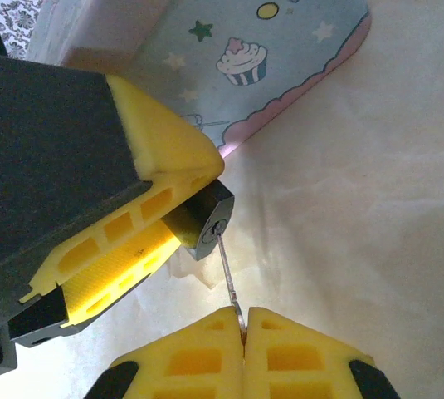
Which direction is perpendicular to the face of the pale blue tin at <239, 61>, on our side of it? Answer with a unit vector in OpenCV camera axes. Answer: x=0.24, y=0.88, z=-0.41
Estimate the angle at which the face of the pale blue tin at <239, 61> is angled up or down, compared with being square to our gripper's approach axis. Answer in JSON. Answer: {"direction": "down", "degrees": 40}
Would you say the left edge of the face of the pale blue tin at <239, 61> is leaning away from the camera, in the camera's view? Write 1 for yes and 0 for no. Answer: 0
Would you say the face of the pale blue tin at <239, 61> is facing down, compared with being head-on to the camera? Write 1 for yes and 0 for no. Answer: 1
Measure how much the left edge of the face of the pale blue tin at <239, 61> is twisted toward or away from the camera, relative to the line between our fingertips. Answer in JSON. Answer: {"direction": "toward", "degrees": 15}
